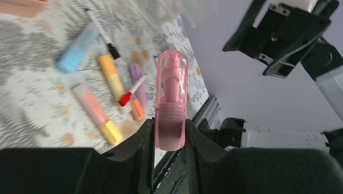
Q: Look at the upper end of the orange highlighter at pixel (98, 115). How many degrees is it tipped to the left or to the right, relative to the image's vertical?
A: To the left by 36 degrees
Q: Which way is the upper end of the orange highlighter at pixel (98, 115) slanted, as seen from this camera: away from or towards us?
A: Towards us
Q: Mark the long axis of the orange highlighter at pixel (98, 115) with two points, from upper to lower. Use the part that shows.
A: (77, 85) and (118, 143)
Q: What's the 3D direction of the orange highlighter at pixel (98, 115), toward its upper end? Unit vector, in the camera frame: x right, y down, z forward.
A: (-0.48, -0.84, -0.26)
